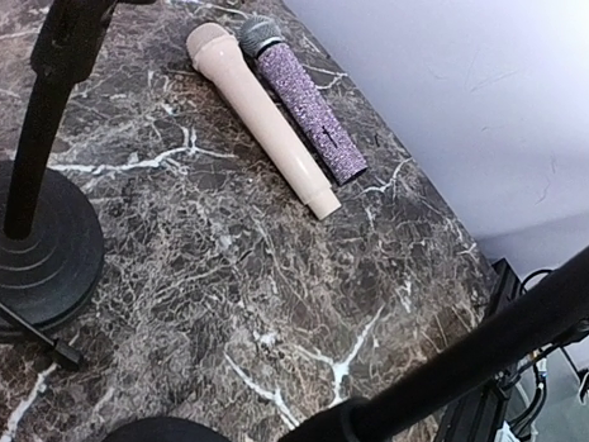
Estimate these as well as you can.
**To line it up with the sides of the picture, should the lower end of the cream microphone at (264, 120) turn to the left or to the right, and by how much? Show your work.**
Ends: lower (331, 213); upper (197, 27)
Result: turn it 36 deg left

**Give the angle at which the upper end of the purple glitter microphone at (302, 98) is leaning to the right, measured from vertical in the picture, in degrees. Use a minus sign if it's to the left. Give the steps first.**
Ends: upper (245, 21); lower (357, 176)
Result: -36

